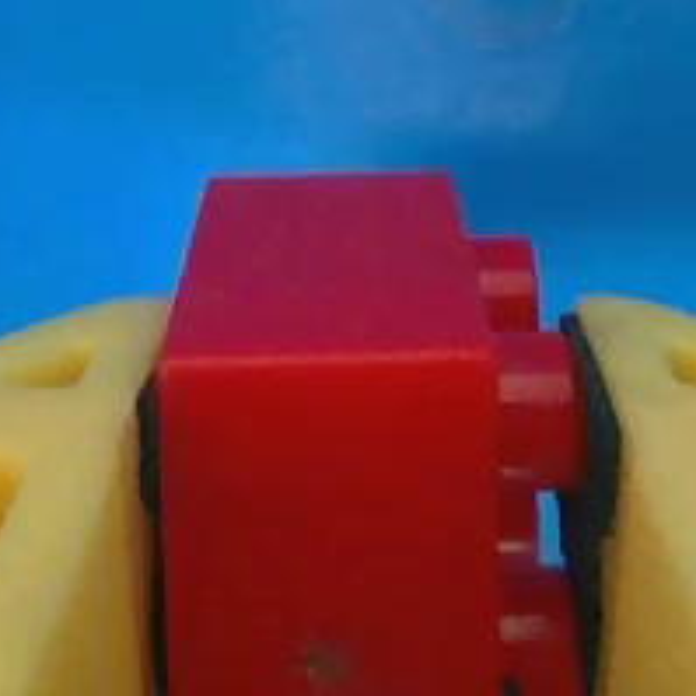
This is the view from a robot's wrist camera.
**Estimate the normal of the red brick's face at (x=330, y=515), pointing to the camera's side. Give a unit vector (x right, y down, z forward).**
(0.00, 0.40, -0.92)

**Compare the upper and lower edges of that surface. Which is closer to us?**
upper

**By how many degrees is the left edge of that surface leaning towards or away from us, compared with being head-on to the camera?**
away by 1 deg

